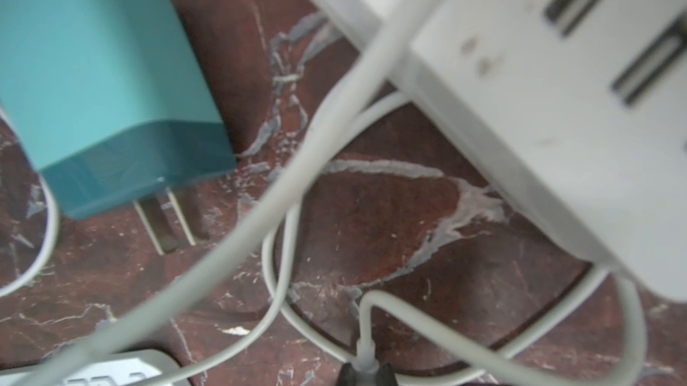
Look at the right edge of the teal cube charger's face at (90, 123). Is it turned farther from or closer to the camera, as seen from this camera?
Closer.
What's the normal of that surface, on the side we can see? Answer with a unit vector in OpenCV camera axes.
[-0.23, 0.19, -0.96]
